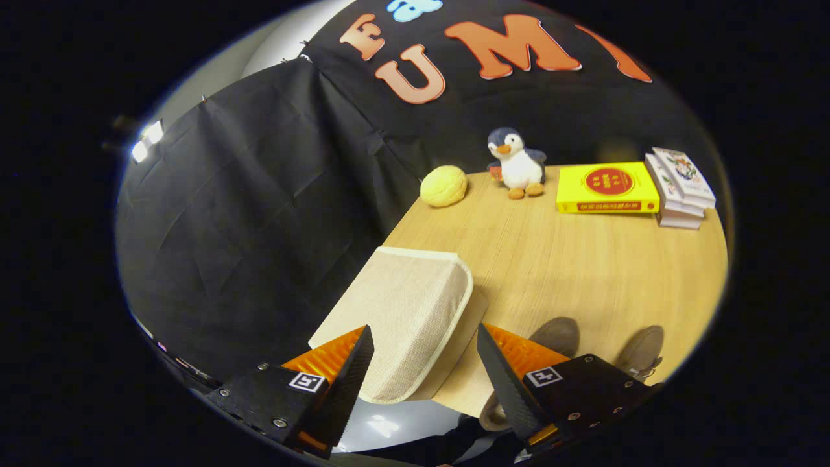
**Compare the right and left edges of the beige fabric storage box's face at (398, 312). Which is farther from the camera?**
The left edge.

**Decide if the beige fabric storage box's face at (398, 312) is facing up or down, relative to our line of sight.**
Up.

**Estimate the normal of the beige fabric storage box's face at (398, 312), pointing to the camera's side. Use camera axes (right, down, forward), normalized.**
[-0.53, -0.65, -0.55]

